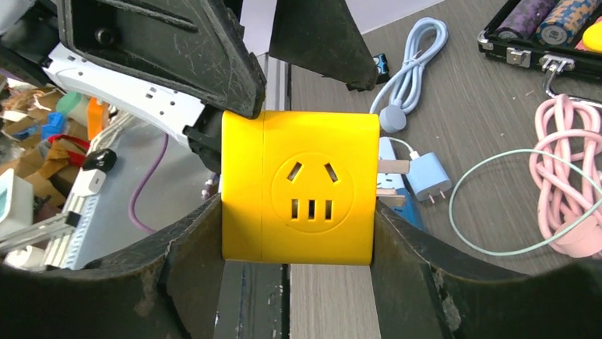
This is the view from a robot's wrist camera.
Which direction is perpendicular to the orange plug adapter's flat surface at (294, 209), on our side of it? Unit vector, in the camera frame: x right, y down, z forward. x=-0.03, y=0.13, z=-0.99
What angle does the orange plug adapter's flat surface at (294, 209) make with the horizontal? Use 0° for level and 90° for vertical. 47 degrees
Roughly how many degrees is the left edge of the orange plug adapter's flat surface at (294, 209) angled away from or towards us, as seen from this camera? Away from us by 3 degrees
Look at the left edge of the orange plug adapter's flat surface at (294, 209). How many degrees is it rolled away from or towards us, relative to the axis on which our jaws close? Away from us by 1 degree
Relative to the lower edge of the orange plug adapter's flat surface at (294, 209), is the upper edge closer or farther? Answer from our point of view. Closer
